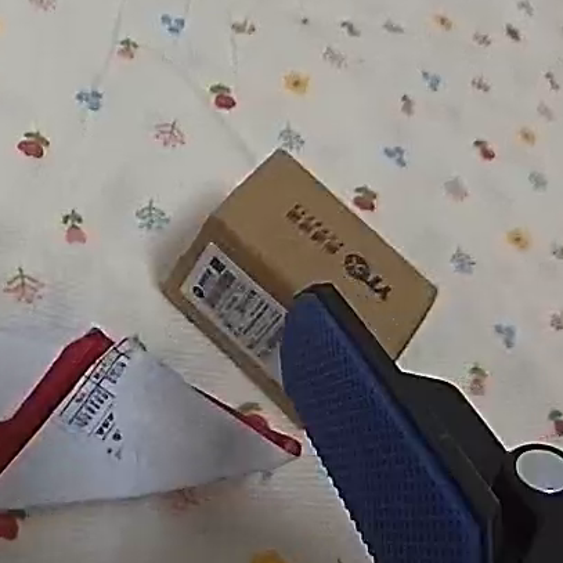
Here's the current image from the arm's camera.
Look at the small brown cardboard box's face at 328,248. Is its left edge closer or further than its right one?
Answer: closer
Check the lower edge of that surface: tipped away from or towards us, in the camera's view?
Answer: towards us
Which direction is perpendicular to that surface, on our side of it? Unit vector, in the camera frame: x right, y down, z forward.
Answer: [0.43, -0.50, -0.75]
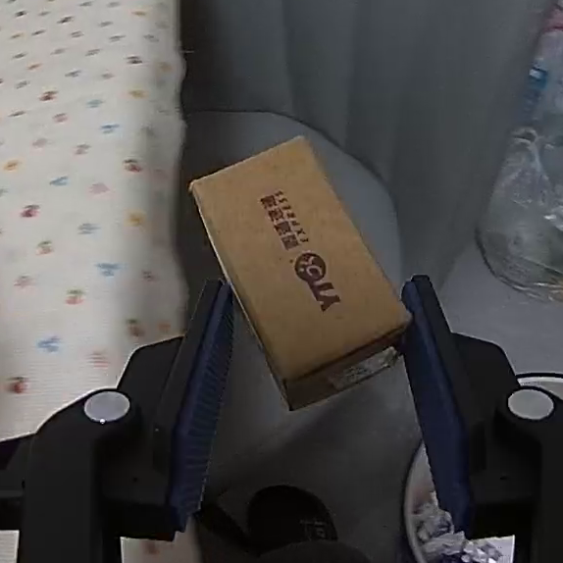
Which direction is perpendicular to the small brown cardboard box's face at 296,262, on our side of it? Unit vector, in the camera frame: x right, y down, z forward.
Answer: [-0.07, -0.39, -0.92]
